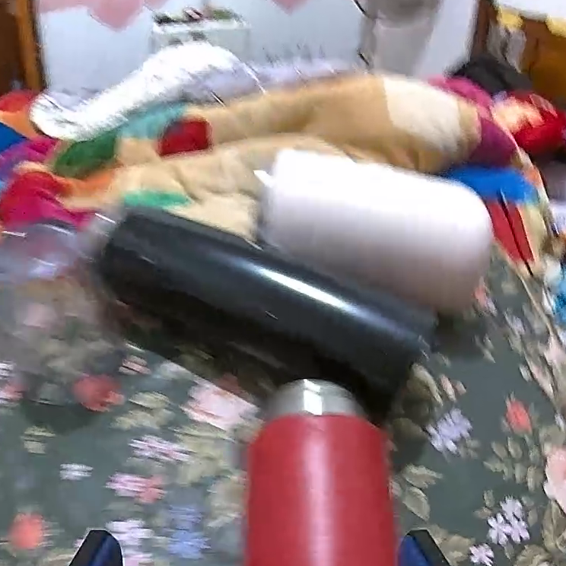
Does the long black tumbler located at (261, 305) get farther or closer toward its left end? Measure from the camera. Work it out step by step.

Ends: left (103, 245); right (417, 373)
Axis, right to left (right, down, forward): x=-0.87, y=-0.34, z=0.36
Result: Farther.

